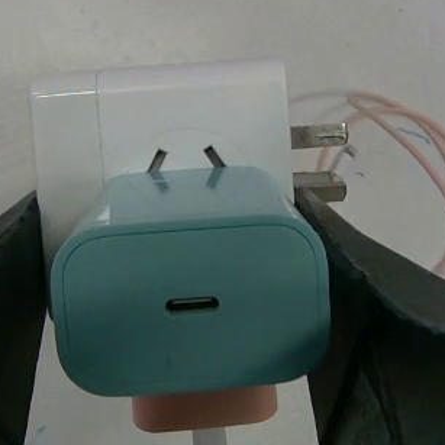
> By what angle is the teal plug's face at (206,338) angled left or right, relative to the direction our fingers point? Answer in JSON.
{"direction": "right", "degrees": 1}
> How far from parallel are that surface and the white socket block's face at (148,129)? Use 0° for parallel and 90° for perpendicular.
14 deg.
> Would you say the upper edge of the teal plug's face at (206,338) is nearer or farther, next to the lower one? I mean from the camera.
Nearer.
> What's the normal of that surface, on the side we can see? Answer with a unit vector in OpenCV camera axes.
x=0.05, y=0.28, z=-0.96
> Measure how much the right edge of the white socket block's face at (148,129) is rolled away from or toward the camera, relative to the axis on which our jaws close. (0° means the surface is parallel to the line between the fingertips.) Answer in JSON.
{"direction": "away", "degrees": 4}
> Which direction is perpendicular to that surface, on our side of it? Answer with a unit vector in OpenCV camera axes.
x=0.11, y=0.06, z=-0.99
